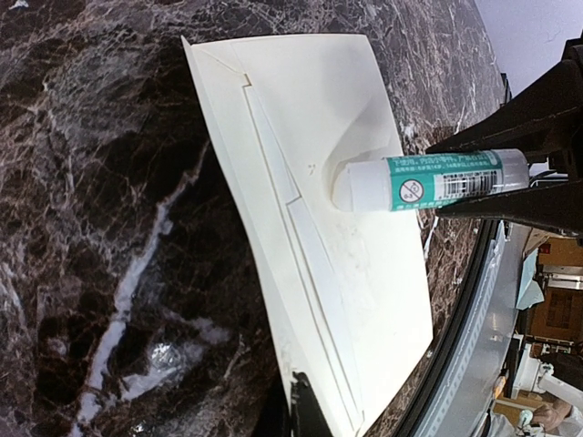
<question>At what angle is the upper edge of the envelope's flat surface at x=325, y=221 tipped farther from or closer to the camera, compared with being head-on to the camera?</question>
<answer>3° closer</answer>
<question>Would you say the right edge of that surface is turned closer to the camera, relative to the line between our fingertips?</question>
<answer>no</answer>
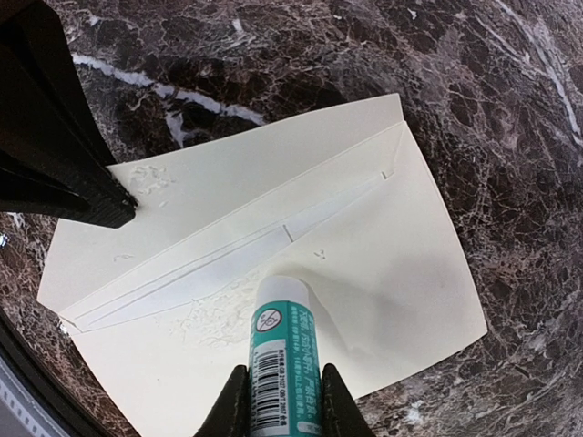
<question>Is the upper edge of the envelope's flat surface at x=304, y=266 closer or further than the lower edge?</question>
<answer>closer</answer>
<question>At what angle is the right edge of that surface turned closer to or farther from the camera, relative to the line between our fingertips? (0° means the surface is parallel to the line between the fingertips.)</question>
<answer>6° closer</answer>
